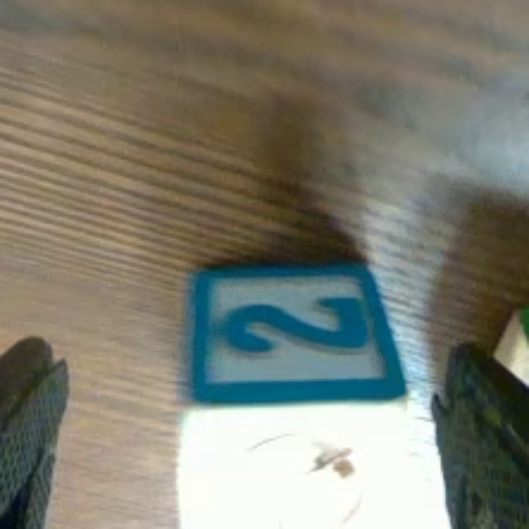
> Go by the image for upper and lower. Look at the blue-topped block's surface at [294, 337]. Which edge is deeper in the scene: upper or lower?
upper
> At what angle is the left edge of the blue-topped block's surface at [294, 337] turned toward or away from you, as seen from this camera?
3° toward
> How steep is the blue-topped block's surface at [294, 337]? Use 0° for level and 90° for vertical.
84°
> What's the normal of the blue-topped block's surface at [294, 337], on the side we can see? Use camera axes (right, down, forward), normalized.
(0.02, -0.76, -0.65)
